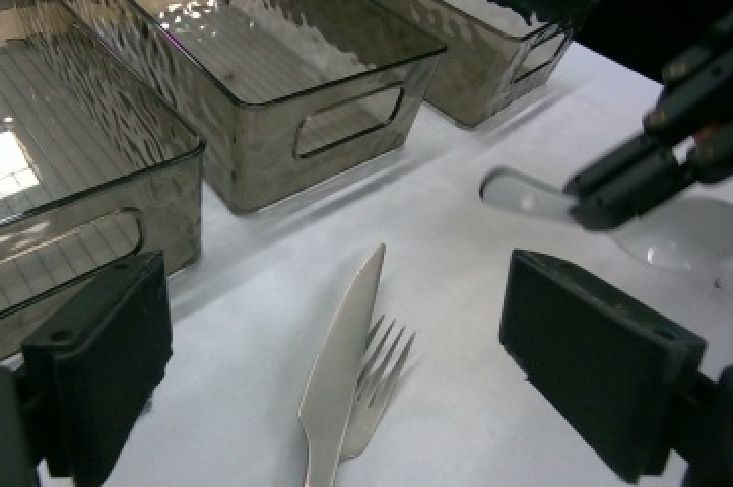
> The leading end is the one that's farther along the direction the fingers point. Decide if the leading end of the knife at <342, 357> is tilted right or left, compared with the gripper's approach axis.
right
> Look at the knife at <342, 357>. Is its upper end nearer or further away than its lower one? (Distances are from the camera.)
further away
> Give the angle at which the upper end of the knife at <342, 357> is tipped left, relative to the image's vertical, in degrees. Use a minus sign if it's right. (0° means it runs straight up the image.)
-16
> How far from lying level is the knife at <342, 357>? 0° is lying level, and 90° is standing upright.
7 degrees
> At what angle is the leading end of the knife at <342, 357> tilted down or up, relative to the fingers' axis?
38 degrees up
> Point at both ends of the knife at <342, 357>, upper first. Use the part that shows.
<376, 242> and <304, 485>
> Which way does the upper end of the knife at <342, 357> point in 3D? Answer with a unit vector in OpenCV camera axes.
[0.24, -0.78, 0.58]
